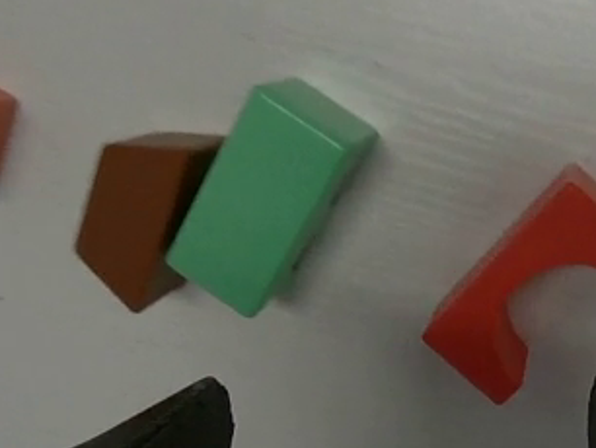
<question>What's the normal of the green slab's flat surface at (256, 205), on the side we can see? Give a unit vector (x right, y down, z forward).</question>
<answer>x=-0.32, y=0.24, z=-0.92</answer>
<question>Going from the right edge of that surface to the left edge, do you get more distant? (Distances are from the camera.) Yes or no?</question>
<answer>Yes.</answer>
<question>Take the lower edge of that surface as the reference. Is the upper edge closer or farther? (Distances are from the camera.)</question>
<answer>Closer.</answer>
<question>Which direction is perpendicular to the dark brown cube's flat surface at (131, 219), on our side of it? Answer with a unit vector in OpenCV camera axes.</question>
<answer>x=-0.32, y=0.24, z=-0.92</answer>
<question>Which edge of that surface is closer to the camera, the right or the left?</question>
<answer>Right.</answer>
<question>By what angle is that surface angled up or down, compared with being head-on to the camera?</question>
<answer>16° down.</answer>
